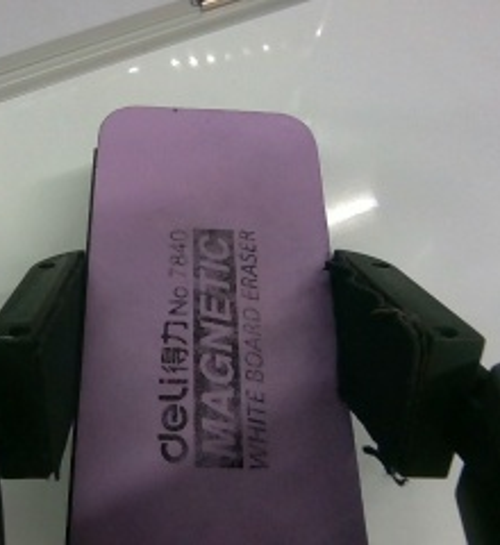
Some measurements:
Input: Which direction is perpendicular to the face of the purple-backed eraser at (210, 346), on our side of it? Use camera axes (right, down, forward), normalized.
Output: x=0.20, y=-0.39, z=-0.90
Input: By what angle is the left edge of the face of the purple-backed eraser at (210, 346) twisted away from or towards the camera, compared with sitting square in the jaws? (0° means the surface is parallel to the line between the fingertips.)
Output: towards the camera by 2°
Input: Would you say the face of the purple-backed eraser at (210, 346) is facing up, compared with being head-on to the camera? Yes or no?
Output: yes
